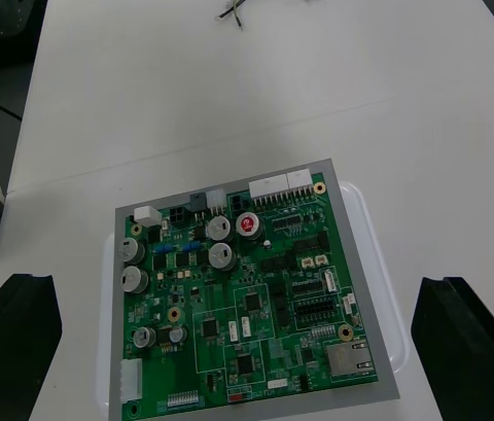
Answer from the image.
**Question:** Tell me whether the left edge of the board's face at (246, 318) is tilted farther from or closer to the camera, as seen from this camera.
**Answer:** farther from the camera

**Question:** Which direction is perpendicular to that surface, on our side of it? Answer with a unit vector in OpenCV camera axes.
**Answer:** [-0.24, -0.26, -0.94]

